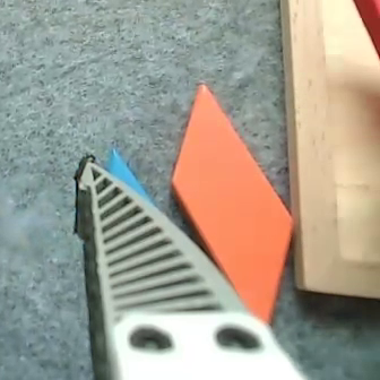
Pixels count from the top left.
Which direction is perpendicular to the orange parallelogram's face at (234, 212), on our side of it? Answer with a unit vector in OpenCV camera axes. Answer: (0.12, -0.16, -0.98)
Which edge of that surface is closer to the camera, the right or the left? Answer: left
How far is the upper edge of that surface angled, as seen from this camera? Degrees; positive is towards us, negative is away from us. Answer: -7
